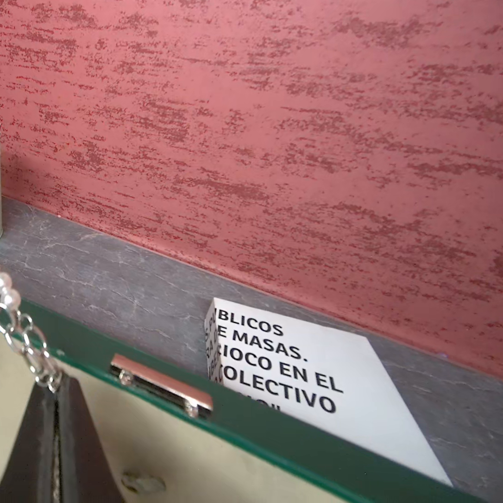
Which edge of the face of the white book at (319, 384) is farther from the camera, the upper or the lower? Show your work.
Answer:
Normal (right, down, forward): [0.31, -0.82, -0.49]
Result: Upper.
